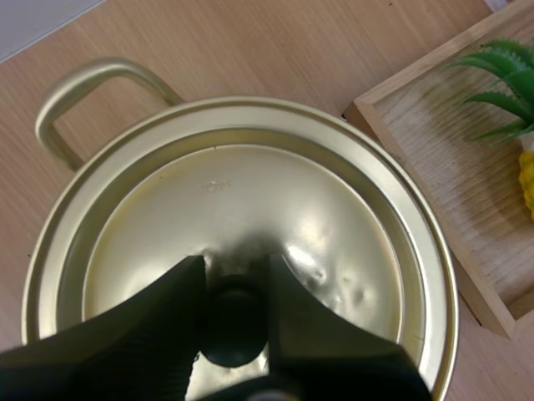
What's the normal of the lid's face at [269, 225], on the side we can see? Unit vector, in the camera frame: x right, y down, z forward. [-0.01, -0.06, -1.00]
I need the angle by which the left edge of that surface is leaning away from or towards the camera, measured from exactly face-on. 0°
